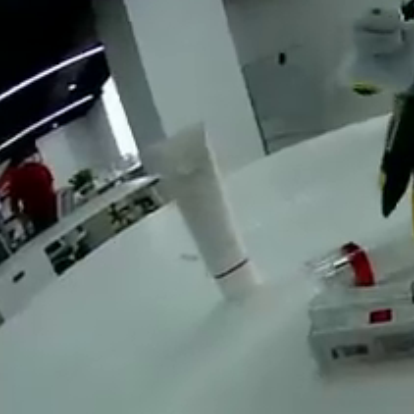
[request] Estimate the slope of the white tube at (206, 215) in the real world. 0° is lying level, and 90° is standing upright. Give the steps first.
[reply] Ends: upper (174, 134); lower (242, 296)
Axis, lower to upper (right, down, forward): x=-0.40, y=-0.90, z=-0.17
Up: x=-0.38, y=-0.90, z=-0.19
Result: 88°
